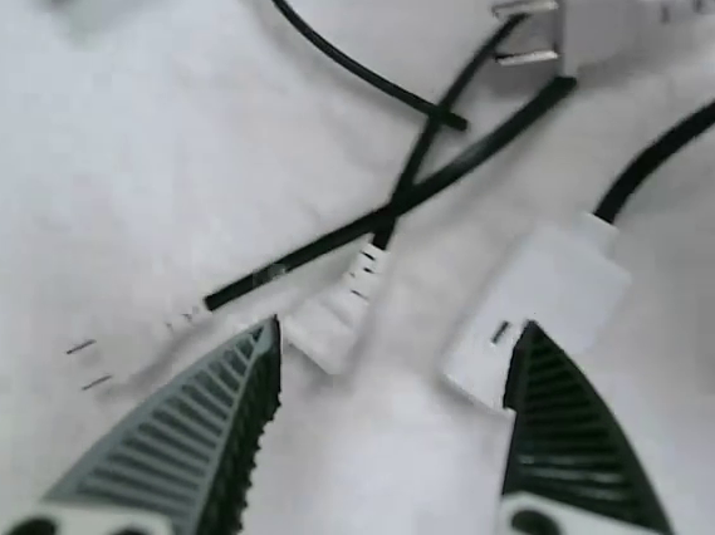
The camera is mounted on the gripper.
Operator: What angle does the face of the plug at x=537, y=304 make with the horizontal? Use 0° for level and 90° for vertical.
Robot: 2 degrees
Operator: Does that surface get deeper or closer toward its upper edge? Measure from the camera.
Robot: closer
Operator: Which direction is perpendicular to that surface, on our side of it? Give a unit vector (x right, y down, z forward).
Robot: x=-0.06, y=0.23, z=-0.97
